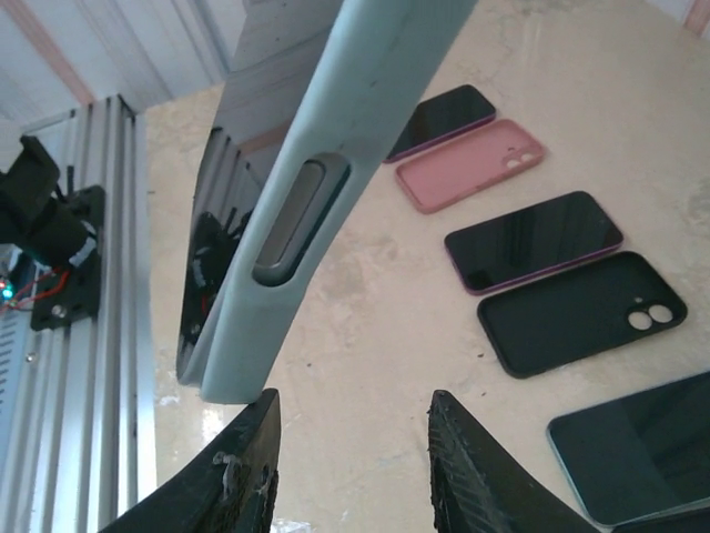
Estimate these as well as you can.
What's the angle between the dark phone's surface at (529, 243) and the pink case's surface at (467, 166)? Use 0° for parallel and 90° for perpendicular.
2°
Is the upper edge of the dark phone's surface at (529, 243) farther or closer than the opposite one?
Farther
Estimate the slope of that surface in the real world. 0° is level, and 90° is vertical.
1°
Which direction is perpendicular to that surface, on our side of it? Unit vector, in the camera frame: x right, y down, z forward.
x=-0.20, y=-0.55, z=-0.81
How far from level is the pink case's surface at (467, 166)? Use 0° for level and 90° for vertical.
2°
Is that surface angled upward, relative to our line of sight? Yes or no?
Yes
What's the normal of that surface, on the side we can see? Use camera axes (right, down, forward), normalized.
x=-0.19, y=-0.52, z=-0.83
